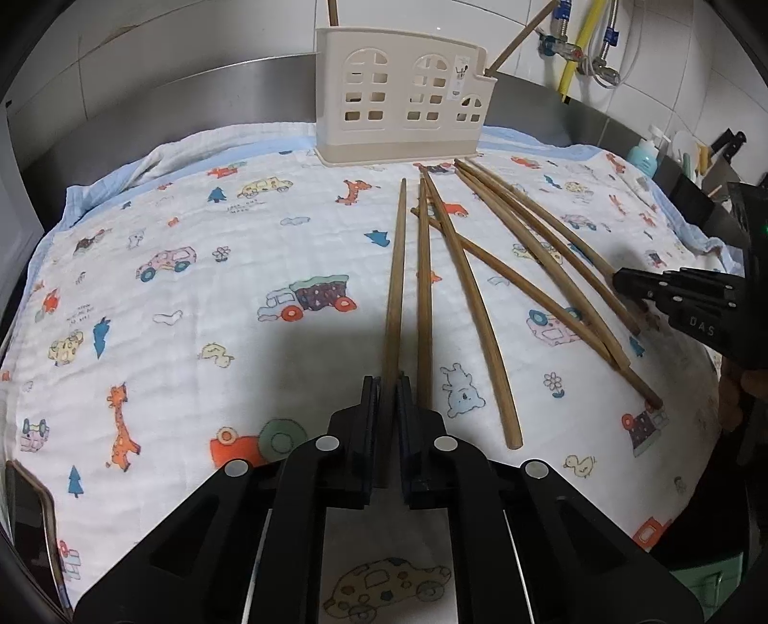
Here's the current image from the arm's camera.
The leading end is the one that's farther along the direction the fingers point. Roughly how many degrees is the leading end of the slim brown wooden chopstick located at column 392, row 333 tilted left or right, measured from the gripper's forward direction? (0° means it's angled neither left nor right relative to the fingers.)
5° right
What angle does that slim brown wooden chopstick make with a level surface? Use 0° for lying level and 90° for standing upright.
1°
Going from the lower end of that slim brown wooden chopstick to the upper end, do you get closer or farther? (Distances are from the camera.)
Farther
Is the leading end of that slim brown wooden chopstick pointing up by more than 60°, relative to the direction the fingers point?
No
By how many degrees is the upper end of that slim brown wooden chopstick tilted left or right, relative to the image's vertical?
4° right
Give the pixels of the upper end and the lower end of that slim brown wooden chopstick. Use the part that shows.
column 403, row 178 and column 380, row 487
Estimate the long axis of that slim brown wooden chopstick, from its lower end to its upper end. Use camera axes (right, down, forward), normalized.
(0.08, -0.78, 0.62)
